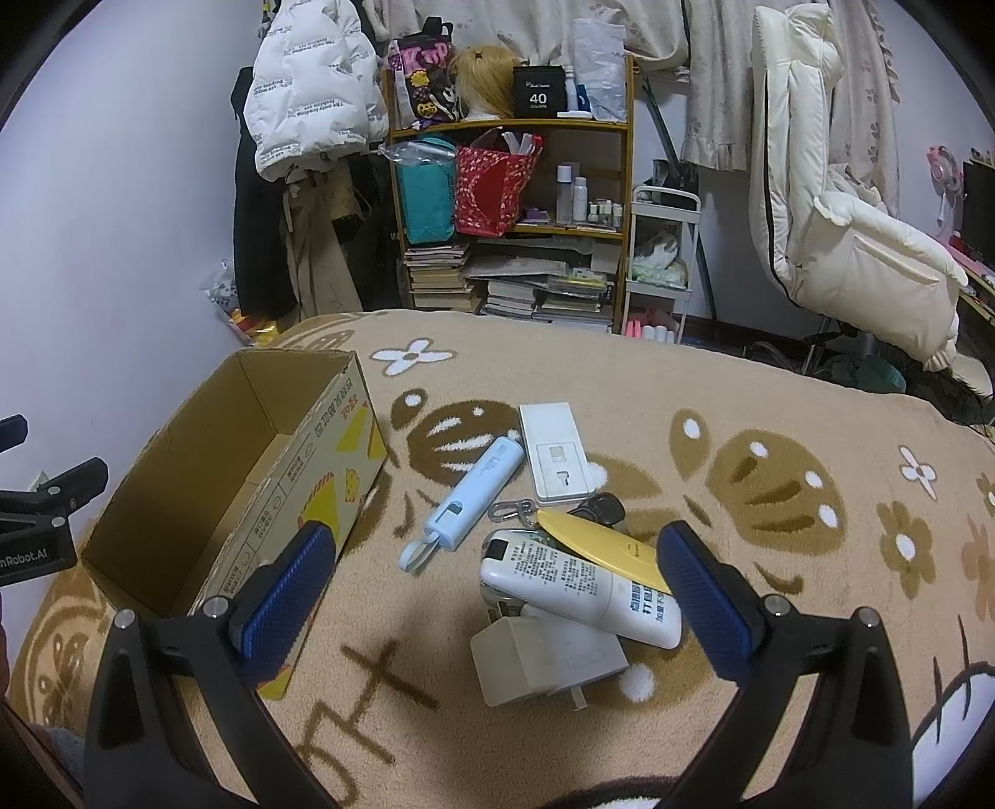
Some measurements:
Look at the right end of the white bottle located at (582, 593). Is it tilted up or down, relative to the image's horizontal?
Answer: down
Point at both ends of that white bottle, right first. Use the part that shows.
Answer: (684, 631) and (482, 548)
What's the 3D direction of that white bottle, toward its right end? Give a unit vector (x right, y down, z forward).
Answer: [0.90, 0.42, -0.15]
